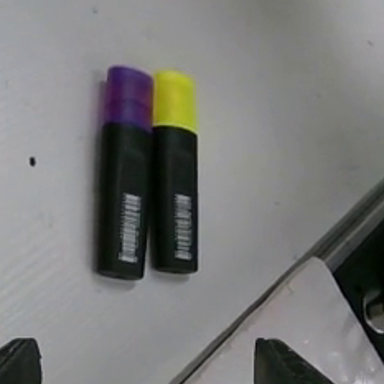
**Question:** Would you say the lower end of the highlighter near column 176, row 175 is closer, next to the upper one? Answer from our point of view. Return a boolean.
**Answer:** true

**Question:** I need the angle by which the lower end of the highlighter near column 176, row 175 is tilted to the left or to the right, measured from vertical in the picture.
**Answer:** right by 1°

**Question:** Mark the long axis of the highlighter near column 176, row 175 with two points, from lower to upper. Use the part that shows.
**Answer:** column 177, row 274 and column 174, row 71

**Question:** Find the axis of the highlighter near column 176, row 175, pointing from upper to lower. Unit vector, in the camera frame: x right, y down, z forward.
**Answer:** (0.02, 0.96, -0.28)

